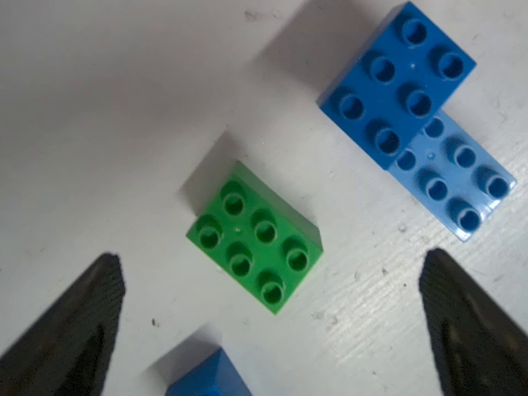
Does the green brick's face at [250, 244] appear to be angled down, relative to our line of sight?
Yep
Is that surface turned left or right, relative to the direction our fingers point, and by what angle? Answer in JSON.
{"direction": "left", "degrees": 1}
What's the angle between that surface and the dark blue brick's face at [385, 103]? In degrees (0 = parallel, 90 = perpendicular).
2°
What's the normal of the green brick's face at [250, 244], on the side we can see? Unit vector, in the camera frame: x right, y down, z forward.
x=-0.03, y=0.31, z=-0.95
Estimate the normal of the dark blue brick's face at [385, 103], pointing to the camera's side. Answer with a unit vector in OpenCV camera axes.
x=-0.07, y=0.32, z=-0.94
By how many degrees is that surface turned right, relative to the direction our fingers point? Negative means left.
-4
